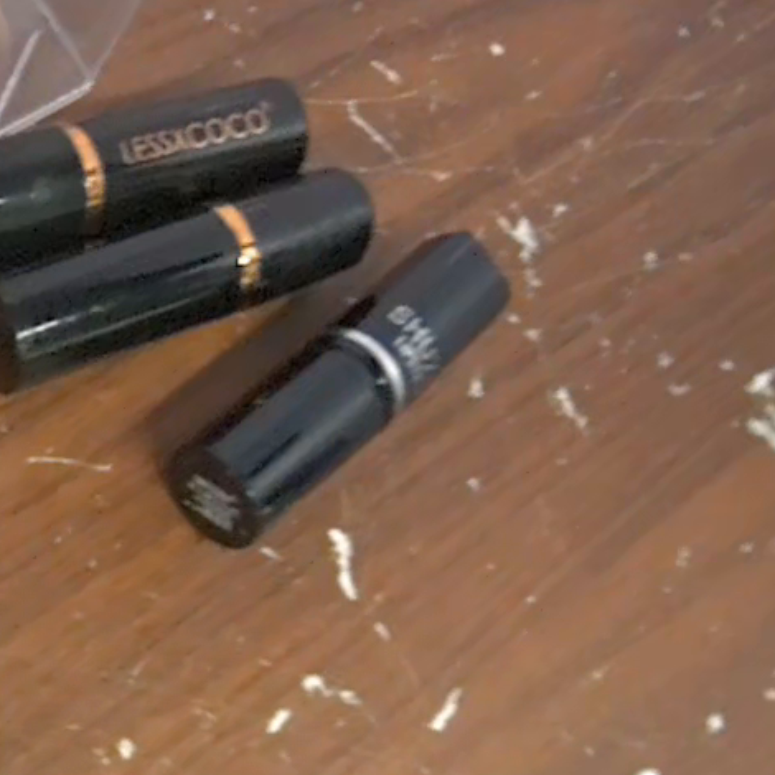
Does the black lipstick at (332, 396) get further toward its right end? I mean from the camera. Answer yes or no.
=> yes
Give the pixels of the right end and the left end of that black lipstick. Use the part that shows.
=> (490, 255) and (191, 523)
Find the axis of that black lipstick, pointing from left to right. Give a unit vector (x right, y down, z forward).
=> (0.56, -0.52, 0.65)
